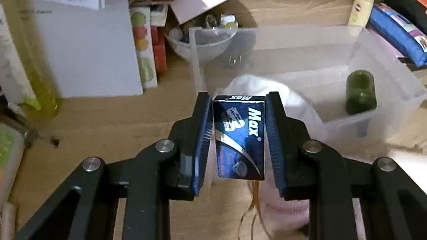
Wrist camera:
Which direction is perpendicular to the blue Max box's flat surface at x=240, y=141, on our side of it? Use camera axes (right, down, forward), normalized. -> [-0.18, 0.25, -0.95]
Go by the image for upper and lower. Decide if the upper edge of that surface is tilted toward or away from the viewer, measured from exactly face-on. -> toward
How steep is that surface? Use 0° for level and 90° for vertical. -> 54°
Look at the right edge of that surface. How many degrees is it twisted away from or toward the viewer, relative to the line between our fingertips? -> 5° toward
